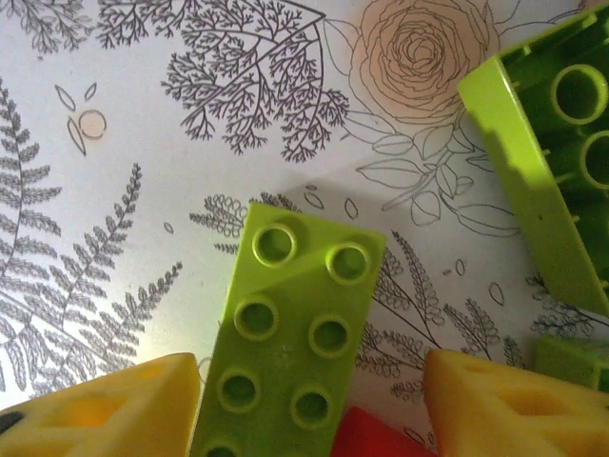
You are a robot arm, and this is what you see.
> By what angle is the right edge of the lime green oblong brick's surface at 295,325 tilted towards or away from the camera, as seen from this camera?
0 degrees
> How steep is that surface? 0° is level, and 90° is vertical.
0 degrees
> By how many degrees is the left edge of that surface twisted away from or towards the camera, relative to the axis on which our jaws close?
towards by 2 degrees
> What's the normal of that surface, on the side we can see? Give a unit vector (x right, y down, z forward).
x=0.03, y=0.03, z=-1.00
